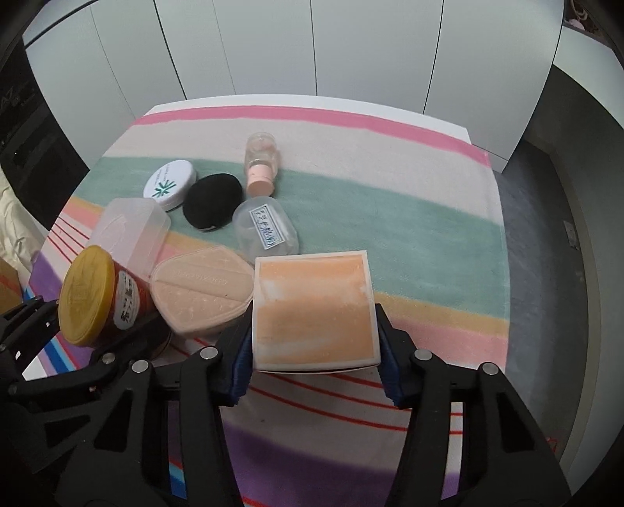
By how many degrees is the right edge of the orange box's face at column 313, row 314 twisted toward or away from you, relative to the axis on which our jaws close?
3° toward

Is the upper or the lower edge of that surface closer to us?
lower

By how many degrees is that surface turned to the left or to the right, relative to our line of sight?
3° left

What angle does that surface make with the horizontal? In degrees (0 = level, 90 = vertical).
2°

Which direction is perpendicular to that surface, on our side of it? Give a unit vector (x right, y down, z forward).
x=-0.06, y=-0.43, z=-0.90

